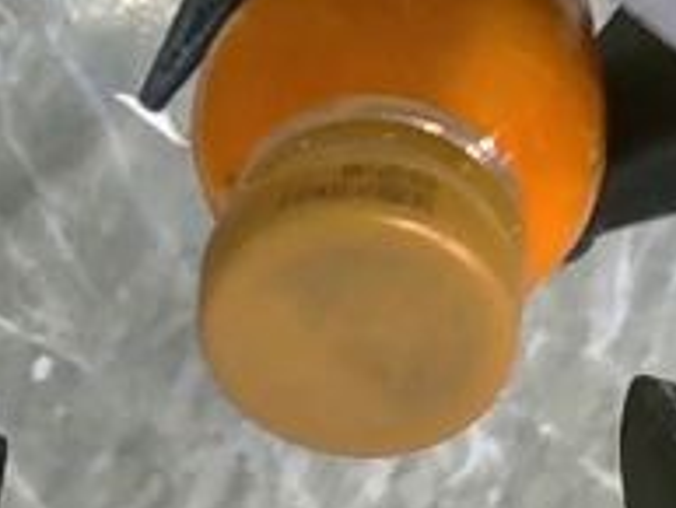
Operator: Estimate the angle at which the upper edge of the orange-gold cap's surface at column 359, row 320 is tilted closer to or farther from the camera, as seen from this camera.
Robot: Closer by 38 degrees.
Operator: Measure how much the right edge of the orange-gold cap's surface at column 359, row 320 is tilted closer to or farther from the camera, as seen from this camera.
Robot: Closer by 7 degrees.
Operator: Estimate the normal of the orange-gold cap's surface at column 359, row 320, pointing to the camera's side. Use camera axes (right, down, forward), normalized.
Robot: x=-0.11, y=0.57, z=-0.81
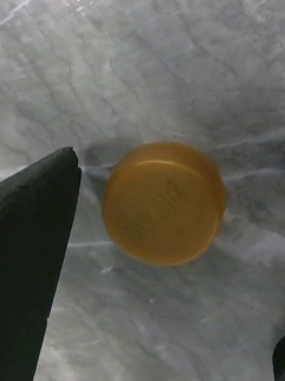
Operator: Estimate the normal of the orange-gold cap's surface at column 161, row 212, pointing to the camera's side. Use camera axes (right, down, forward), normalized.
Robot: x=-0.20, y=0.42, z=-0.89
